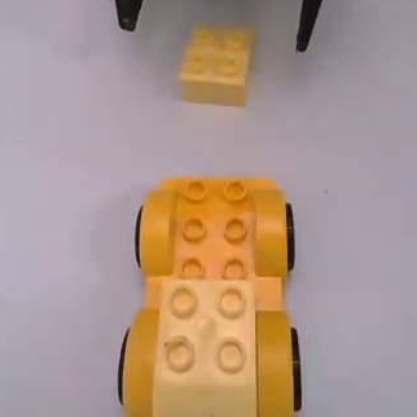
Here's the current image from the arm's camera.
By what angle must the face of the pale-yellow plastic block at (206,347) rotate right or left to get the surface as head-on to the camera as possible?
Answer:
turn it right by 4 degrees
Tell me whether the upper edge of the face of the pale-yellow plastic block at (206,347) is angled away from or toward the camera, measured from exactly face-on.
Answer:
away from the camera
